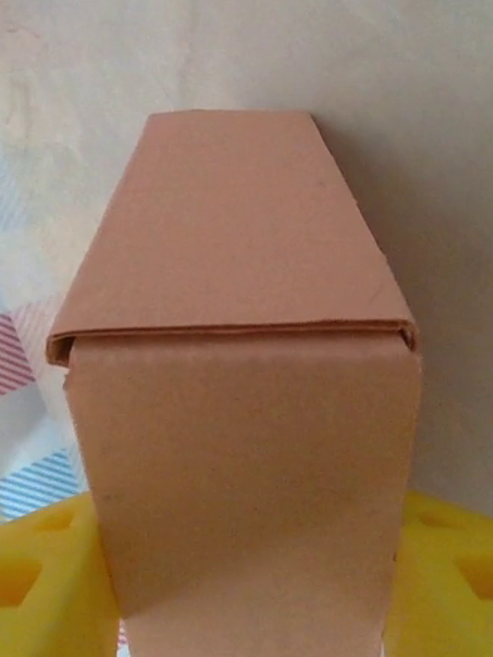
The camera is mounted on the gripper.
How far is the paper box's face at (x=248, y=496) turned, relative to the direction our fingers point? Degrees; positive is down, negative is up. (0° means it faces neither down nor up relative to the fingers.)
3
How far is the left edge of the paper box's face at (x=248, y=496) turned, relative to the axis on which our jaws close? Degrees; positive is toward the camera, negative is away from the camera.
-1
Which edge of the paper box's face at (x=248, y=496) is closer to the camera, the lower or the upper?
Upper
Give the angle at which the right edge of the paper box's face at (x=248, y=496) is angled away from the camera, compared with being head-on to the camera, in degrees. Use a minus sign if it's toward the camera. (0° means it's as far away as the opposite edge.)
-1
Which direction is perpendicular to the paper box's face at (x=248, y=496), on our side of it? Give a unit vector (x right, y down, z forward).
x=-0.01, y=0.53, z=-0.85
